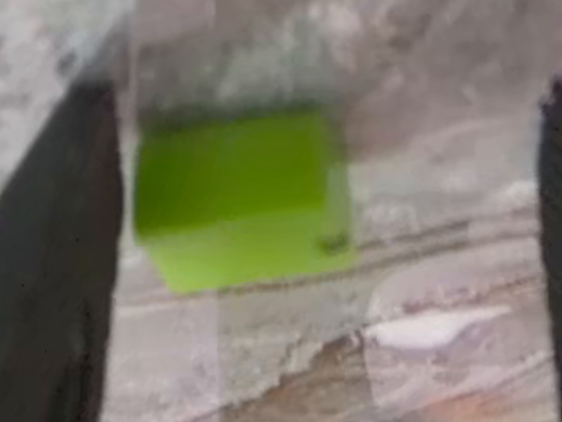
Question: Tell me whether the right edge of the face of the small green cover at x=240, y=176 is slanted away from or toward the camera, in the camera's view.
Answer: toward the camera

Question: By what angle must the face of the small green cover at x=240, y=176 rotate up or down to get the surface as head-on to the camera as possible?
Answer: turn it down by 5 degrees

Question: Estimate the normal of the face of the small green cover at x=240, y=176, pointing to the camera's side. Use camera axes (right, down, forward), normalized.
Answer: [-0.14, -0.06, -0.99]

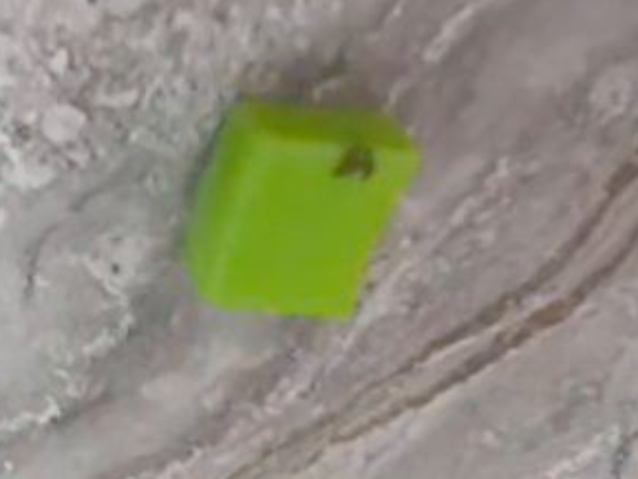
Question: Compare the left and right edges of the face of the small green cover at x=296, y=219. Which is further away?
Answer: the right edge

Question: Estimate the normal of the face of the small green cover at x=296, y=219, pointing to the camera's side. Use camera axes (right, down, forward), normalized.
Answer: [0.33, 0.57, -0.75]

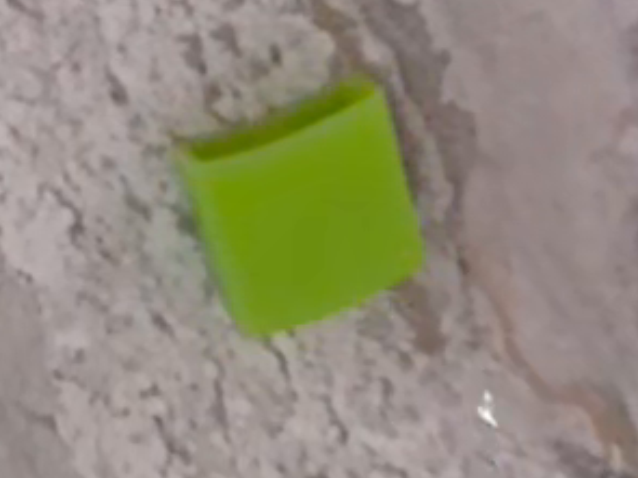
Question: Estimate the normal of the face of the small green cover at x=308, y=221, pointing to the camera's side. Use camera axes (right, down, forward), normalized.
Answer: [0.30, 0.30, -0.91]

